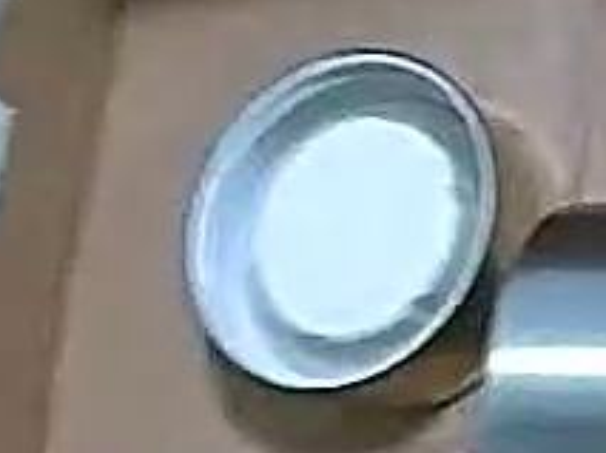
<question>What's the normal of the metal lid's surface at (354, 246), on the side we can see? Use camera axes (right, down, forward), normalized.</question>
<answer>x=-0.45, y=-0.27, z=-0.85</answer>
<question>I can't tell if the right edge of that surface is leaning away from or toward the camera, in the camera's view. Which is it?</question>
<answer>Toward the camera</answer>
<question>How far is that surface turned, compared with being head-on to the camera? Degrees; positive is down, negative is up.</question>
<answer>-17</answer>
